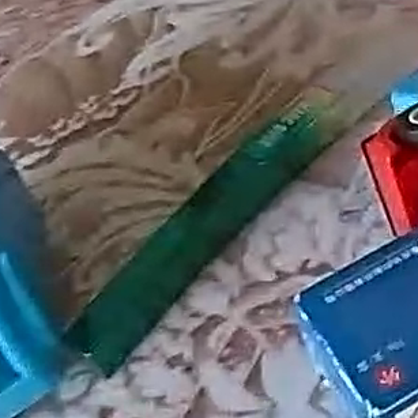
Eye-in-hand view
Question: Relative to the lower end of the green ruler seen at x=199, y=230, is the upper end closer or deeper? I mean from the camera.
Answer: Deeper.

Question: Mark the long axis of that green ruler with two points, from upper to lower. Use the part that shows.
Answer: x=322, y=112 and x=88, y=359

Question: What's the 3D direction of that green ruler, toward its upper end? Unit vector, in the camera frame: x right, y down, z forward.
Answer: [0.66, -0.67, 0.34]

